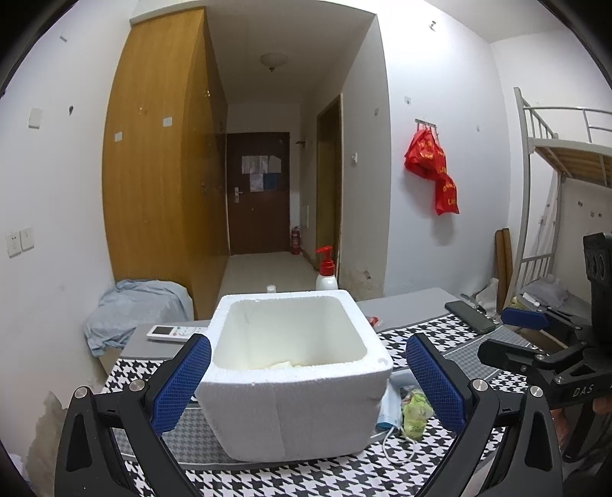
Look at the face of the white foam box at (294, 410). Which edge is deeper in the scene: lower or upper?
The lower edge
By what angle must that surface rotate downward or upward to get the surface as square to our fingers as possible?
Turn it 2 degrees upward
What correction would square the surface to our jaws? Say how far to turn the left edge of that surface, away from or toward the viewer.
Turn it 7 degrees away from the viewer
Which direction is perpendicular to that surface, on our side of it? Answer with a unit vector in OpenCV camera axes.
(0.13, 0.23, -0.96)
